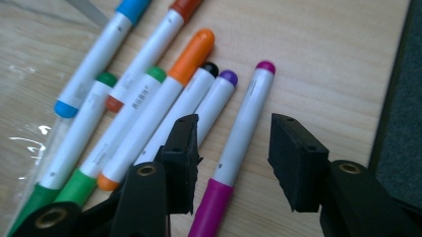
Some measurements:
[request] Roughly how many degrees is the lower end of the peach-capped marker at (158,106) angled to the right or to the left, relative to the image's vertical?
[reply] to the left by 34°
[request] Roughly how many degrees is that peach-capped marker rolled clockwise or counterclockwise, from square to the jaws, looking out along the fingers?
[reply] clockwise by 34°
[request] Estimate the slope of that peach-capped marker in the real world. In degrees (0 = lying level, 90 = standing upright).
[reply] 0°
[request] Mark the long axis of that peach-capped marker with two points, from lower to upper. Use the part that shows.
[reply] (103,189) and (210,30)
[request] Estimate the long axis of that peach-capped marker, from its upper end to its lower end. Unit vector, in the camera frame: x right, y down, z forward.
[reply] [-0.52, 0.84, -0.13]
